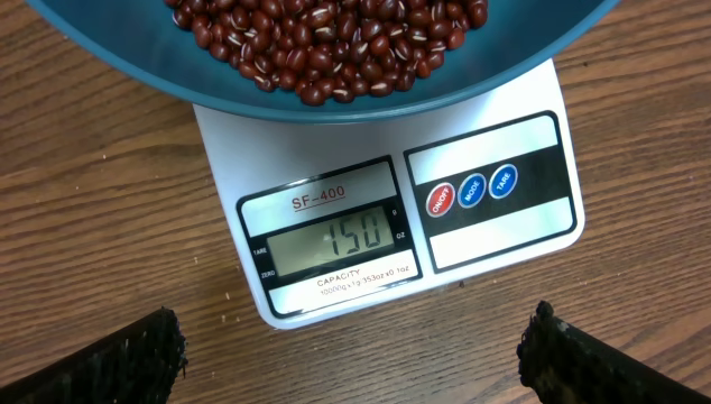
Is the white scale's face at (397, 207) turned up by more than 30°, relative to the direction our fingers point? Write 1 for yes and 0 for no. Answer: 0
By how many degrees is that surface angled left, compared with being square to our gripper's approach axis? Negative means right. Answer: -4
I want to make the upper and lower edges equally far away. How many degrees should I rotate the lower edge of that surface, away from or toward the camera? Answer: turn it 8° toward the camera
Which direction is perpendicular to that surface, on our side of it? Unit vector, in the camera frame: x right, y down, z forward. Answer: x=0.05, y=0.12, z=-0.99
